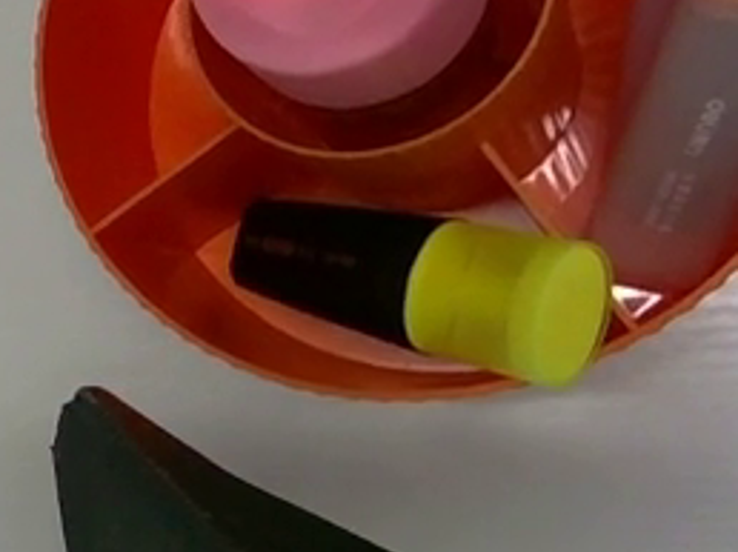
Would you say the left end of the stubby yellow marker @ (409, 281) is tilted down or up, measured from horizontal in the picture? up
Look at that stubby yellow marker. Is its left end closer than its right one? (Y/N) N
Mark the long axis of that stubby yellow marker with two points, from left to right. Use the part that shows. (237, 234) and (604, 333)
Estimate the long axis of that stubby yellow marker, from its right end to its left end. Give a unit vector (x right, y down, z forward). [-0.64, -0.19, 0.75]
